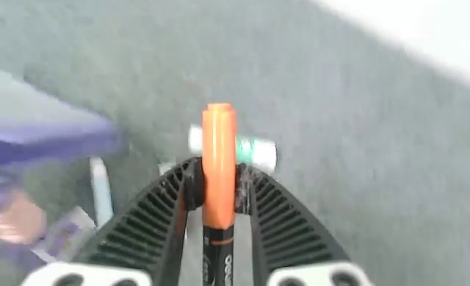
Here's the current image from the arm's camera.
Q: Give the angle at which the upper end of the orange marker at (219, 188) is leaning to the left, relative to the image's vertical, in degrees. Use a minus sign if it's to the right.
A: -1
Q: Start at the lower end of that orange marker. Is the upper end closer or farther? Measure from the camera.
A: Closer
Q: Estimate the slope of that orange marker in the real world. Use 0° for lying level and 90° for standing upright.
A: 30°
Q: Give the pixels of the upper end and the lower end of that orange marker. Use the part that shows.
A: (221, 103) and (217, 285)
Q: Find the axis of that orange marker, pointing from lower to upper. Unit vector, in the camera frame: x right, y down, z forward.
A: x=0.02, y=-1.00, z=-0.10
